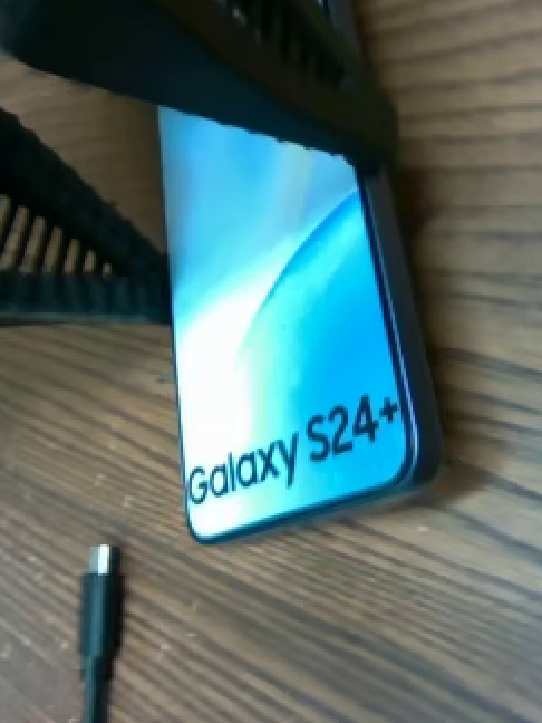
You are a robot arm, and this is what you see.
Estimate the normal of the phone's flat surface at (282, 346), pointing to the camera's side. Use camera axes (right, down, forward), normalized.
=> x=-0.71, y=-0.16, z=-0.68
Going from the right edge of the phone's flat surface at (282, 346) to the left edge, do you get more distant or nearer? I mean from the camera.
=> More distant
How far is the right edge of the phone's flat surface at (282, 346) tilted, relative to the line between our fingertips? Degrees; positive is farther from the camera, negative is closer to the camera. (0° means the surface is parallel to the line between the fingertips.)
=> -43
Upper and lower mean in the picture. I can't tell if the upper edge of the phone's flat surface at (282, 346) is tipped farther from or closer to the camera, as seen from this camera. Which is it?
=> Farther from the camera
